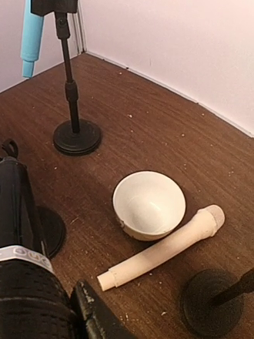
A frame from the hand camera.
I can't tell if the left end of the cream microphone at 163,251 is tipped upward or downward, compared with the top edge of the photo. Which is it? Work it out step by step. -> Ends: left 100,284; right 222,211
Result: down
